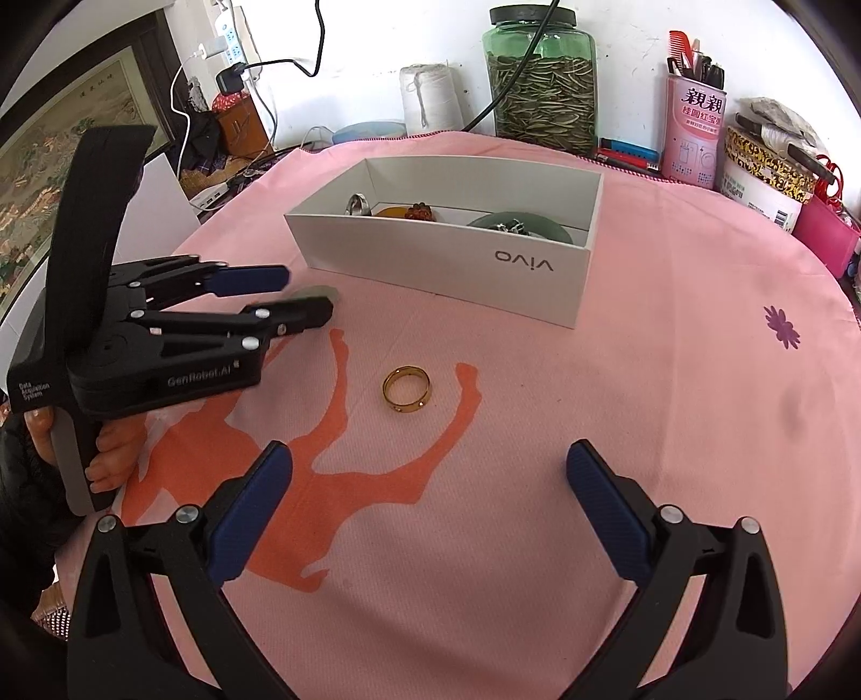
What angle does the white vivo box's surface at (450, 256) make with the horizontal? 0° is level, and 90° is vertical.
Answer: 89°
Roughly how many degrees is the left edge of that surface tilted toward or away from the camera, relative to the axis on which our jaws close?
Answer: Away from the camera by 28°
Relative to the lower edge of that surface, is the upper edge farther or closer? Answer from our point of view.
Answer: Closer
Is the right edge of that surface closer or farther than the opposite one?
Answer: Closer
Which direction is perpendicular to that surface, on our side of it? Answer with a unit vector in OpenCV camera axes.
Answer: x=-0.47, y=0.73, z=-0.50
